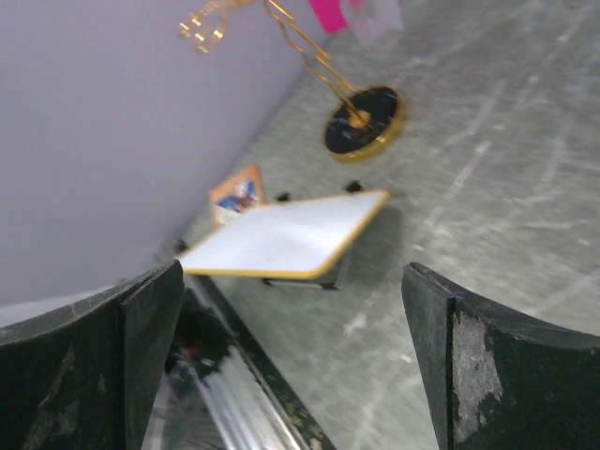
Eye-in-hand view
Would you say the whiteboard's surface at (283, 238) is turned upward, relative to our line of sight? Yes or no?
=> yes
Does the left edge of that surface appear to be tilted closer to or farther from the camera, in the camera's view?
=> farther from the camera
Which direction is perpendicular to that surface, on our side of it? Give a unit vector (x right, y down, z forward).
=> (-0.35, -0.88, -0.34)
